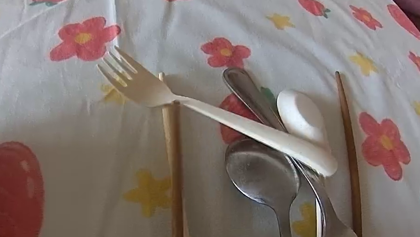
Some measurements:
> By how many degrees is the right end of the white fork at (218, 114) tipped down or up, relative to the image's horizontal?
down by 22°
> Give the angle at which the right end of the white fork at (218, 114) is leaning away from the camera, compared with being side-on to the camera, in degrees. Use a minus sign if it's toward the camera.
-20
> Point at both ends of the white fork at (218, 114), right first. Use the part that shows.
(336, 168) and (95, 70)
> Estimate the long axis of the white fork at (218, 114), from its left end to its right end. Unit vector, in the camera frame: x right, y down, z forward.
(0.88, 0.36, -0.30)
